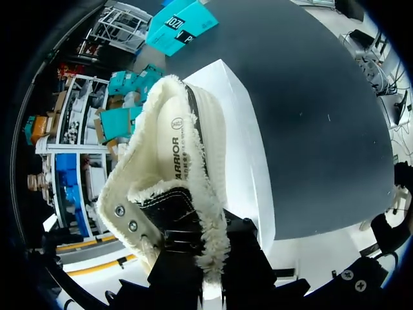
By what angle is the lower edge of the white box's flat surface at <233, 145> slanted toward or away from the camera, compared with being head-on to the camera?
6° toward the camera
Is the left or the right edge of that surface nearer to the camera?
the right edge
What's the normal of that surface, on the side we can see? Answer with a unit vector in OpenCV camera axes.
x=-0.54, y=-0.03, z=-0.84
